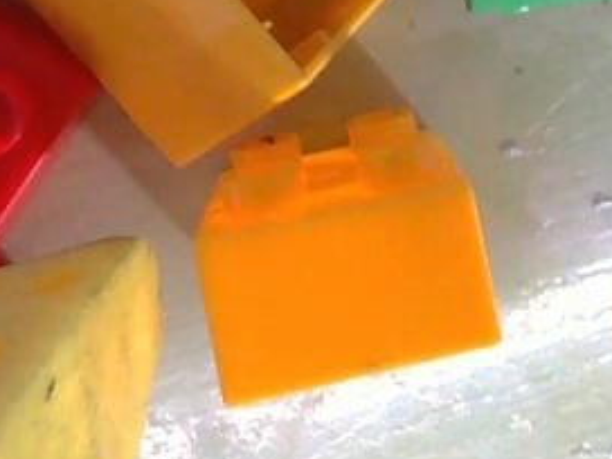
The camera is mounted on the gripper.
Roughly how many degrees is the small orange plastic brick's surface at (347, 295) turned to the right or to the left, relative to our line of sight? right by 4 degrees
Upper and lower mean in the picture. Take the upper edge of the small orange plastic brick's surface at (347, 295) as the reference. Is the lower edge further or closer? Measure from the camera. further
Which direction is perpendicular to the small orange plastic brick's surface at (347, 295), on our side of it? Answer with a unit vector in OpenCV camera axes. x=0.02, y=0.29, z=-0.96
